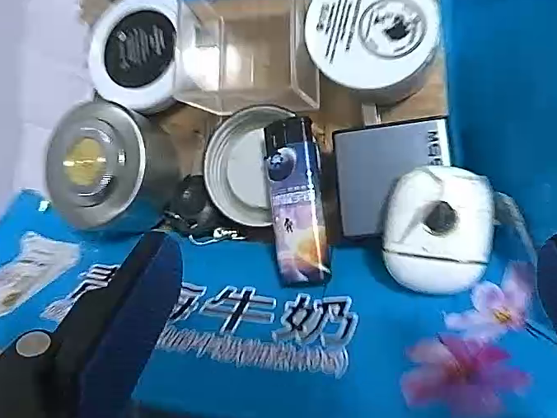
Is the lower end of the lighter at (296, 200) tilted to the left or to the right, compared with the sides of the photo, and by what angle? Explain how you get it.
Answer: Ends: lower (308, 284); upper (286, 116)
Result: right by 7 degrees
